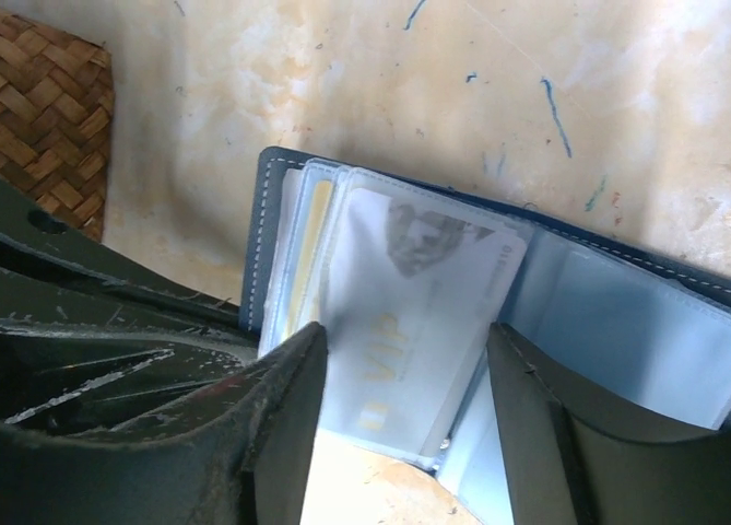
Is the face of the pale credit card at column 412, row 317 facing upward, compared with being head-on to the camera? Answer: No
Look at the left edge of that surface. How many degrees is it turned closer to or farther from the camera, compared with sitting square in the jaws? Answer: 0°
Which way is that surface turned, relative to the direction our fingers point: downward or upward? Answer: Upward
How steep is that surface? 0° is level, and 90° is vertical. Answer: 23°
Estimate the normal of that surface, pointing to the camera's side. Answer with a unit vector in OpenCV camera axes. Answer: (-0.11, 0.31, -0.95)
